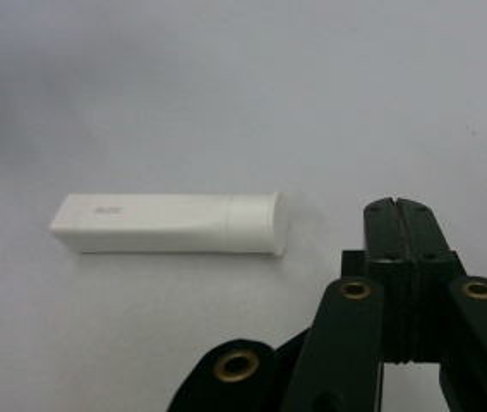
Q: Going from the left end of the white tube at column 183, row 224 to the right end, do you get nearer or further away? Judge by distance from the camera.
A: Nearer
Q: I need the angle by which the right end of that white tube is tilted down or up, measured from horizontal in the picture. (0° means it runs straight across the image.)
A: 0 degrees
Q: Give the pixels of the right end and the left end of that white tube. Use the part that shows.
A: column 287, row 223 and column 50, row 225
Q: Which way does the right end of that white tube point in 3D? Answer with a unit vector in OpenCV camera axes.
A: (0.95, -0.01, -0.31)
